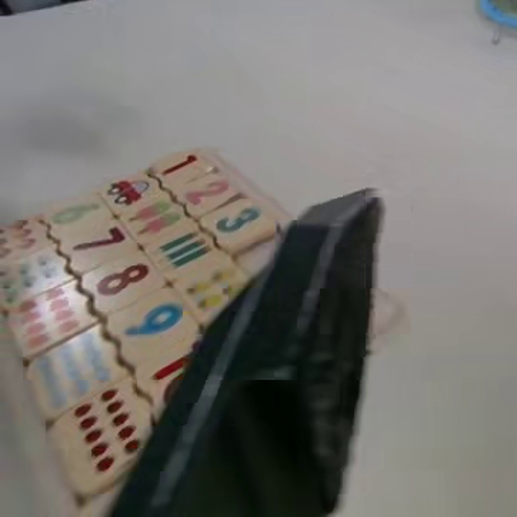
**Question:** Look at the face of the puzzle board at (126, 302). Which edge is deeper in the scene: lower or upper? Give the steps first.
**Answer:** Normal (right, down, forward): [-0.24, -0.74, -0.63]
Result: Upper.

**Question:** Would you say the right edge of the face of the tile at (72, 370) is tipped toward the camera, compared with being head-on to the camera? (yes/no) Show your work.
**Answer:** Normal (right, down, forward): [-0.26, -0.73, -0.63]
Result: Yes.

